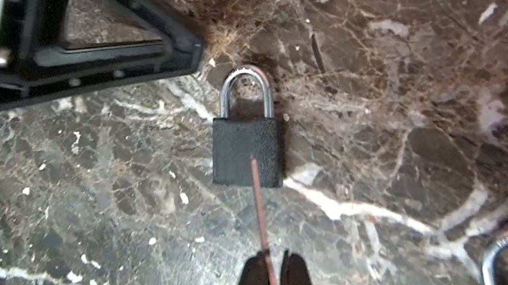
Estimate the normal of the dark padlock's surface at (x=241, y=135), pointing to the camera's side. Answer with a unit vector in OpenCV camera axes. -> (-0.41, 0.17, -0.89)
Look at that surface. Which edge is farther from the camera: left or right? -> the left edge
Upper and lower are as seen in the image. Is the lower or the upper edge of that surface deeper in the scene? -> the lower edge
